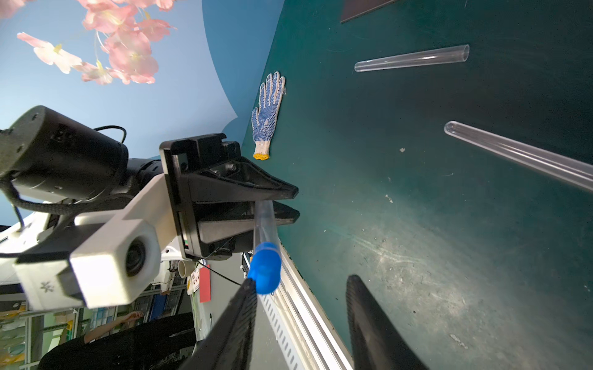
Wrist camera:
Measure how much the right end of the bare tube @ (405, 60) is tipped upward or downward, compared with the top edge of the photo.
7 degrees upward
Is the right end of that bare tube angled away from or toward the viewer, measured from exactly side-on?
Toward the viewer
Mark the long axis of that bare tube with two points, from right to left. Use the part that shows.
(468, 52) and (354, 67)
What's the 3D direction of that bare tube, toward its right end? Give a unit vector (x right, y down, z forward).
[0.57, 0.31, -0.76]
